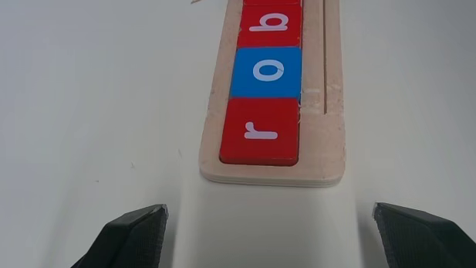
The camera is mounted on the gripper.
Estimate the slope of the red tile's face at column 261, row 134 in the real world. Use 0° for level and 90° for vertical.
1 degree

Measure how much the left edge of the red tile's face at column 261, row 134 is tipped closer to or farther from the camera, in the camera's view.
5 degrees farther from the camera

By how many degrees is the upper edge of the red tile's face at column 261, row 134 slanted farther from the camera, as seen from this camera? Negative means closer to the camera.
33

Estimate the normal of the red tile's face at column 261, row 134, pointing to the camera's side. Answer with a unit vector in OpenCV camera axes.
(-0.14, -0.55, -0.82)

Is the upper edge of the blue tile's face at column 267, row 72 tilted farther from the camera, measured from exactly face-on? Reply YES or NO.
YES

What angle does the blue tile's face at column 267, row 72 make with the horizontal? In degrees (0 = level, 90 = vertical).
0 degrees

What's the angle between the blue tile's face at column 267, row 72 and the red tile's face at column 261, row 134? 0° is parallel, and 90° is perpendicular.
1 degree

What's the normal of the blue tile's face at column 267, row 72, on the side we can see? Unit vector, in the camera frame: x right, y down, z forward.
(-0.14, -0.56, -0.81)

